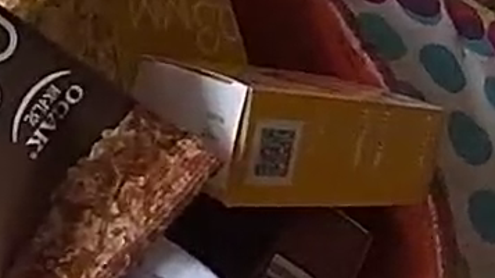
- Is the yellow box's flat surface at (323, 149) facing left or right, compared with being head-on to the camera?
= Right
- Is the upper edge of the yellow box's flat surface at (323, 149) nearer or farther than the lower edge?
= Nearer
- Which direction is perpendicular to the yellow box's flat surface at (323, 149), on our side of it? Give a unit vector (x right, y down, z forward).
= (0.64, 0.25, -0.73)
